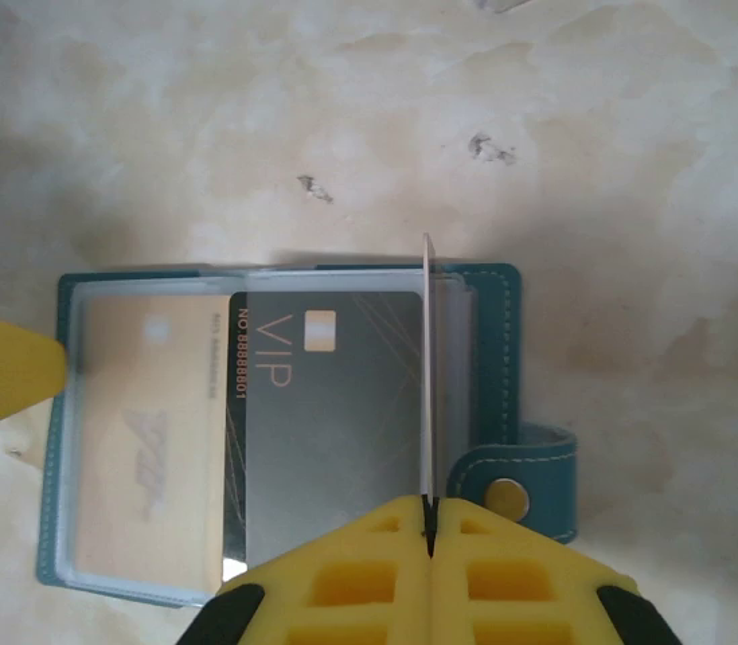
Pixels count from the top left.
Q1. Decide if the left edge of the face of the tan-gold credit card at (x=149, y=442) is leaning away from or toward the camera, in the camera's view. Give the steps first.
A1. Normal (right, down, forward): (-0.39, -0.07, -0.92)
Result: away from the camera

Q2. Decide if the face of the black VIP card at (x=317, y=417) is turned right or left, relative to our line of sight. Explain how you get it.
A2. Normal (right, down, forward): (-0.34, -0.07, -0.94)
Result: left

